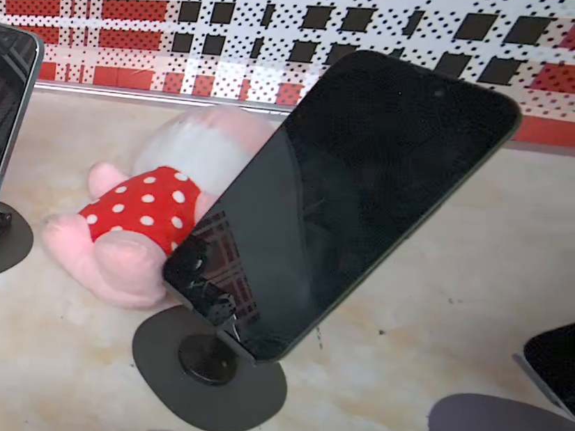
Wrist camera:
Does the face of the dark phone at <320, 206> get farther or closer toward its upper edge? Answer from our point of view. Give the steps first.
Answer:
Normal (right, down, forward): [-0.18, -0.20, -0.96]
Result: Farther.
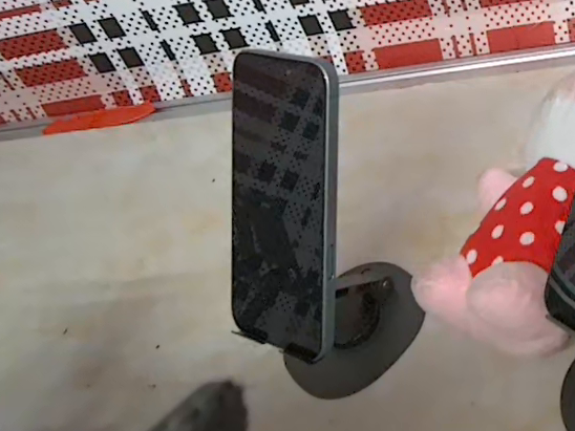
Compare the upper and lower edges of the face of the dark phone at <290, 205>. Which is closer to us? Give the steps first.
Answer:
Normal (right, down, forward): [-0.75, 0.25, -0.62]
Result: The upper edge.
